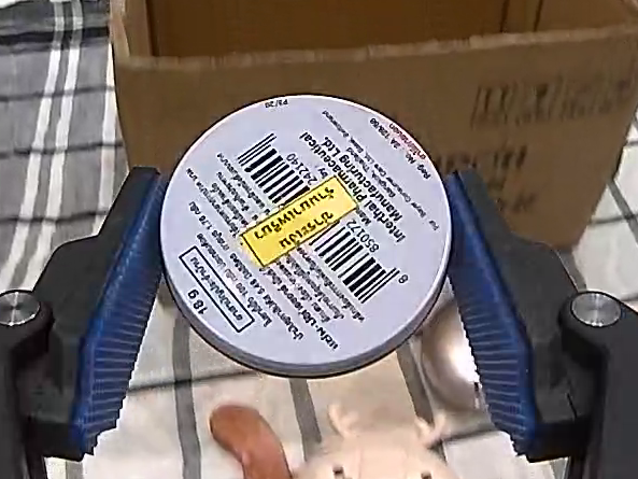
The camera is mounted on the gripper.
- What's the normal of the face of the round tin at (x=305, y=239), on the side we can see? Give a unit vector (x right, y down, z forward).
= (0.02, -0.30, -0.95)
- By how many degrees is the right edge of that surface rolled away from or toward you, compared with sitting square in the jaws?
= 1 degree toward
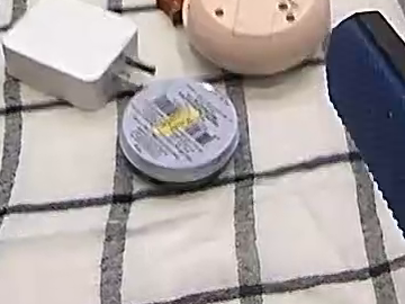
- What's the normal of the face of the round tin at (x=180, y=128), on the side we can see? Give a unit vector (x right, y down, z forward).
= (0.05, -0.55, -0.83)
